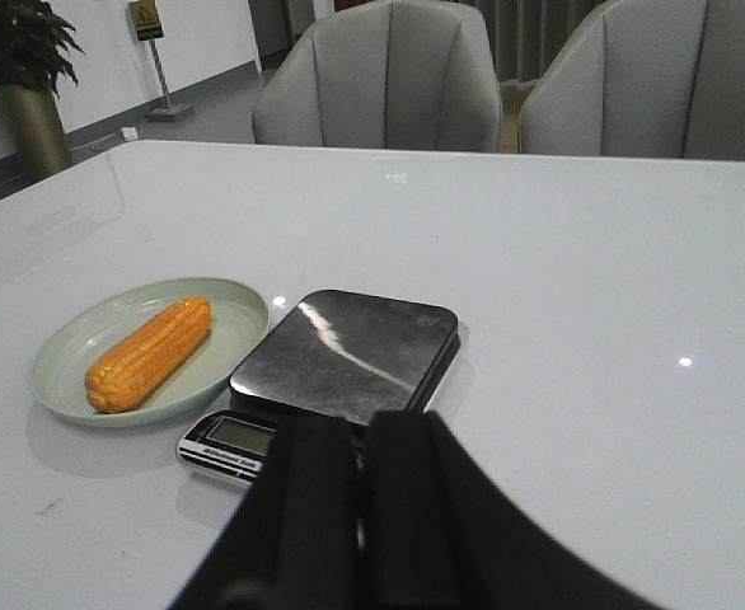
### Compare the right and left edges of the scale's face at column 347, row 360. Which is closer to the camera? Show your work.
Normal (right, down, forward): (-0.11, -0.83, -0.54)
Result: Right.

